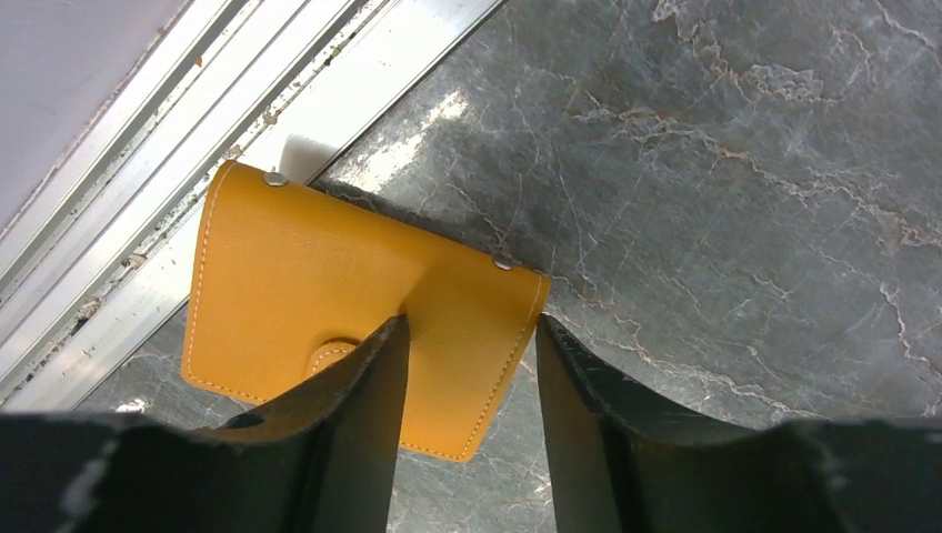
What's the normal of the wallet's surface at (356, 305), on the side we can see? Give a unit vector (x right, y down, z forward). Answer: (-0.04, 0.37, -0.93)
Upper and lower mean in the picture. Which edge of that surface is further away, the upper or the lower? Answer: Lower
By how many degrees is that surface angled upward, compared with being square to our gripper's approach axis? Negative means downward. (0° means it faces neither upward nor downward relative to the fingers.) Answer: 29
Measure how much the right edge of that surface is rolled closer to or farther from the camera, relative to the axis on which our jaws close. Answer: 1° closer
